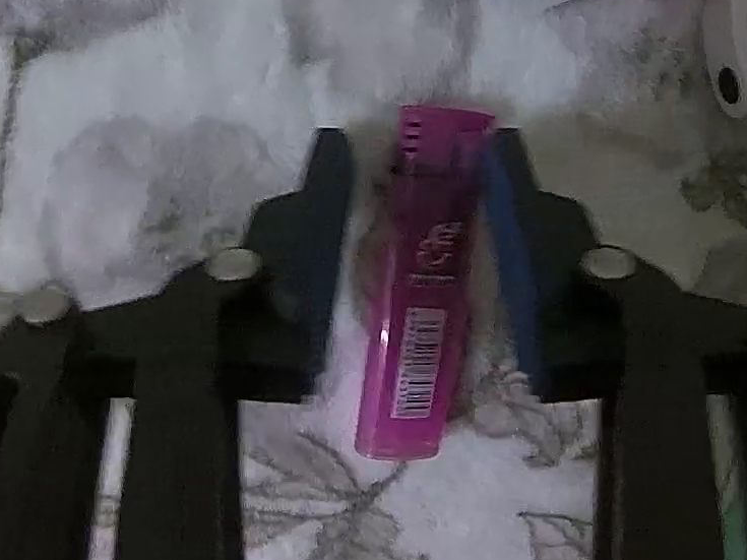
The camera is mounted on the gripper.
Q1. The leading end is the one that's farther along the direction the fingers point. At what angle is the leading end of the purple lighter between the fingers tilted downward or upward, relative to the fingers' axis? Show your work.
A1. Ends: upper (445, 107); lower (396, 461)
Axis, lower to upper (right, down, forward): (0.12, -0.96, -0.25)
Fingers: (0.04, -0.67, 0.74)
Result: 62° upward

